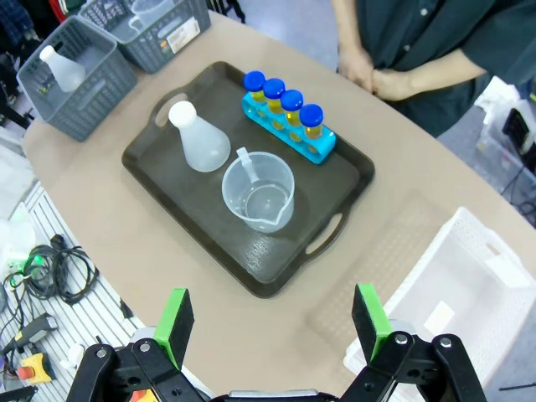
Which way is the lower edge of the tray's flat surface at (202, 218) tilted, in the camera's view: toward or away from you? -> Toward.
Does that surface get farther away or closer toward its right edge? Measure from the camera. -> Closer.
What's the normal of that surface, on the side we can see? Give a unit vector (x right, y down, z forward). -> (-0.12, -0.27, -0.95)
